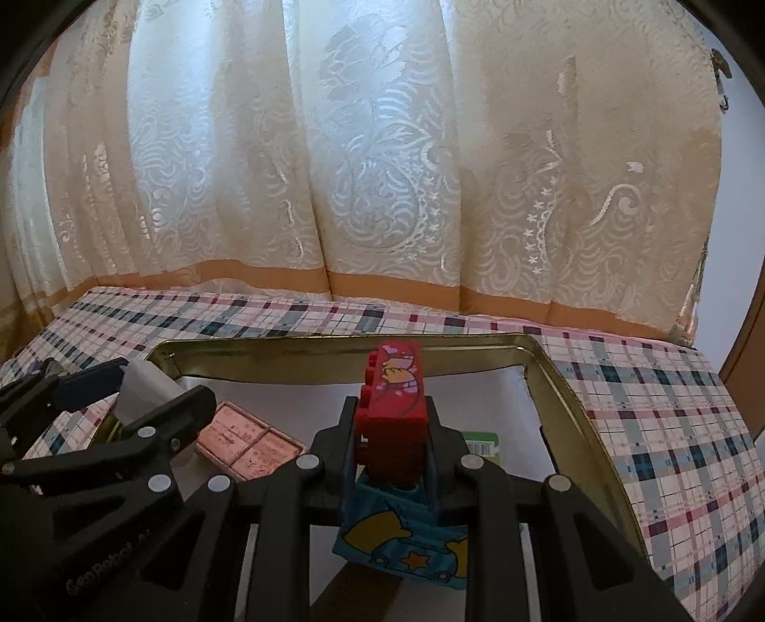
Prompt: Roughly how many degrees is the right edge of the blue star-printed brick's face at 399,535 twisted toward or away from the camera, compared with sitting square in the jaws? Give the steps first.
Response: Normal (right, down, forward): x=-0.15, y=-0.33, z=-0.93
Line between the fingertips: x=1.00, y=0.00, z=-0.01
Result: 8° toward

